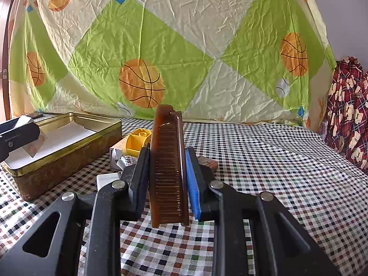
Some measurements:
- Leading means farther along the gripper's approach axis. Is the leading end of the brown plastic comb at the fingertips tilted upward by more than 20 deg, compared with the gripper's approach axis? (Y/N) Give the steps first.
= Ends: upper column 165, row 104; lower column 168, row 227
Axis, lower to upper (right, down, forward): [-0.08, -0.87, 0.49]
Fingers: [-0.10, -0.42, 0.90]
Result: Y
